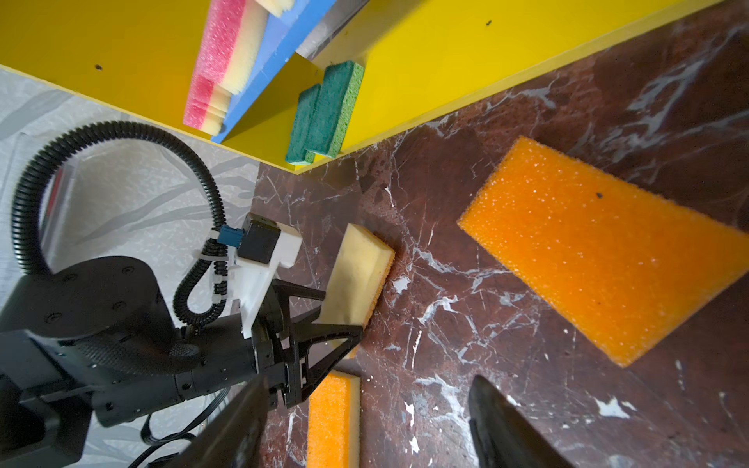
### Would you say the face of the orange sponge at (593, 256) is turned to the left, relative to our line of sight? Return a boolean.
True

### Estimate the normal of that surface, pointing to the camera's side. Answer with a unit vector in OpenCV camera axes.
(-0.75, -0.14, -0.64)

